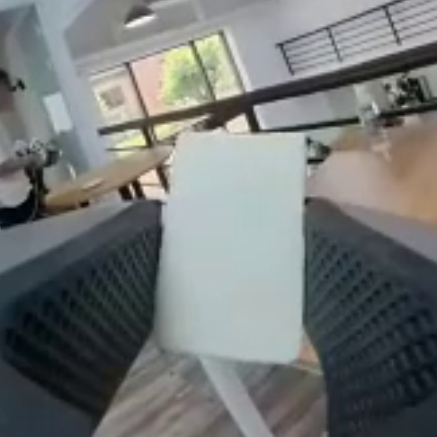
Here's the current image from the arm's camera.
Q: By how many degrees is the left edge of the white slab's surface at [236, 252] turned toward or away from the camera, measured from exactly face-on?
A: away by 5°
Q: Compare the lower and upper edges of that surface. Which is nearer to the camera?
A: upper
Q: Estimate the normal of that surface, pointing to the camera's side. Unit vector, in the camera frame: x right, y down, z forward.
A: x=-0.12, y=0.09, z=-0.99
